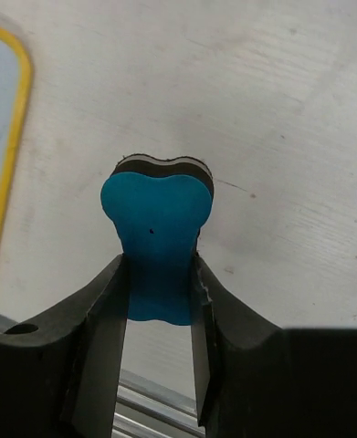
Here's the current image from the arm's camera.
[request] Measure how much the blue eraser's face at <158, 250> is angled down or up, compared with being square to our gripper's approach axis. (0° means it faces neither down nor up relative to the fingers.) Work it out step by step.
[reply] Normal (right, down, forward): [-0.05, 0.50, -0.87]
Fingers: [0.00, -0.77, 0.64]
Result: Up by 20°
